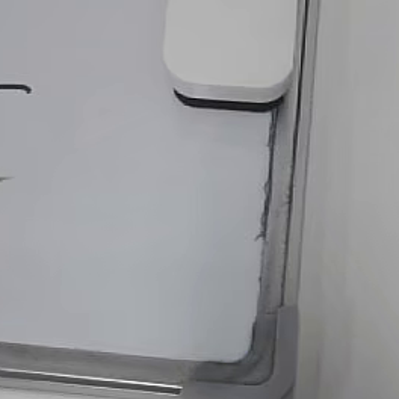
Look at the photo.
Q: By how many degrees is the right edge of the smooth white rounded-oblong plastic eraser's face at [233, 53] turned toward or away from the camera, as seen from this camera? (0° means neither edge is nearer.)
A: 0 degrees
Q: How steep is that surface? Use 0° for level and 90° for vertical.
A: 2 degrees
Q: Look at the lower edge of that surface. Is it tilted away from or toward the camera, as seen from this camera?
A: toward the camera
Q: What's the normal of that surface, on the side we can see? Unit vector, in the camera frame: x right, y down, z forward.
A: (-0.05, -0.50, -0.87)
